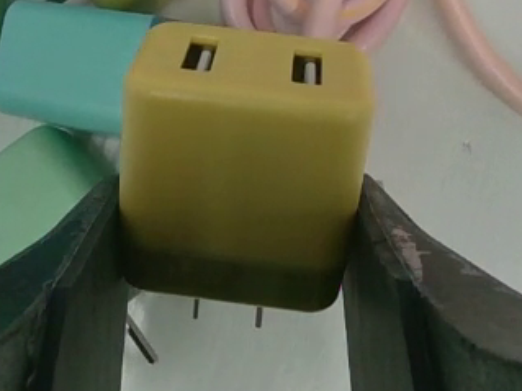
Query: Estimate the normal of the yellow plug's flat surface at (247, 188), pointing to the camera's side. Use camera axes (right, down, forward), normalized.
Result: x=-0.06, y=0.59, z=-0.81
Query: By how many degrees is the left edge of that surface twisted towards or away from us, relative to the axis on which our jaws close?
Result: away by 5 deg
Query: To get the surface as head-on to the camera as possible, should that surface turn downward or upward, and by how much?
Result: turn it up by 36 deg
